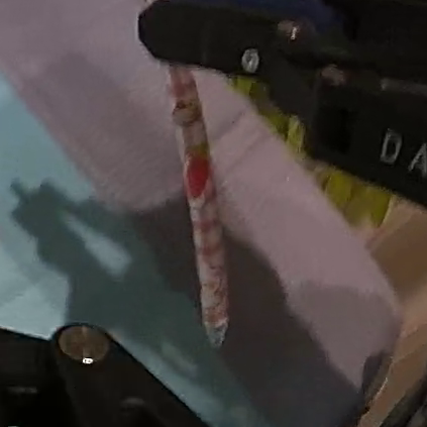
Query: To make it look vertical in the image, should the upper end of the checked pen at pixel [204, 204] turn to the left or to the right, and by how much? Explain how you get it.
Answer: Ends: upper [177, 65]; lower [216, 346]
Result: turn it right by 8°
